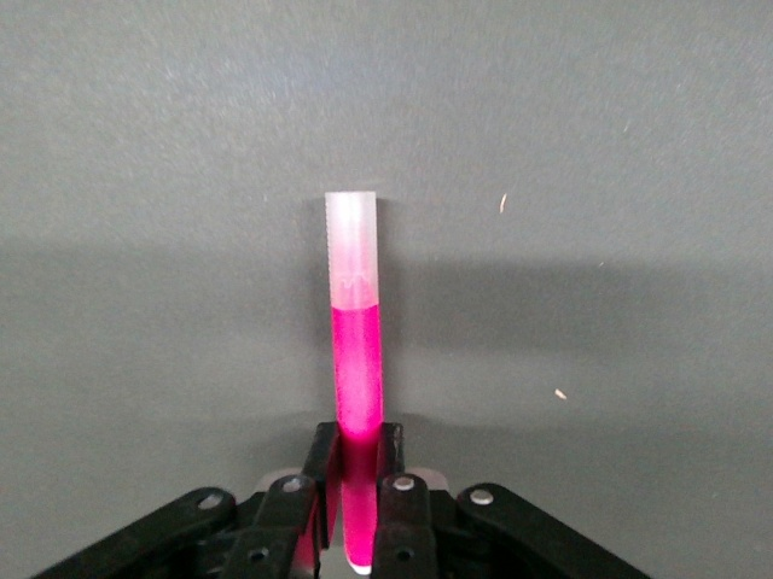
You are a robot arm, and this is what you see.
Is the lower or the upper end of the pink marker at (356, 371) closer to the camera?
The upper end
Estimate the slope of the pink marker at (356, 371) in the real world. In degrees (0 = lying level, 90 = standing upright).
1°
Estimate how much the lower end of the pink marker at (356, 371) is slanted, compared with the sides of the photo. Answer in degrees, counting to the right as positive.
1
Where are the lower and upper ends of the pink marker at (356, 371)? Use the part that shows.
(361, 571) and (353, 192)
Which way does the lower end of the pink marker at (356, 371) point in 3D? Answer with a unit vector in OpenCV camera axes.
(0.01, 0.98, 0.18)
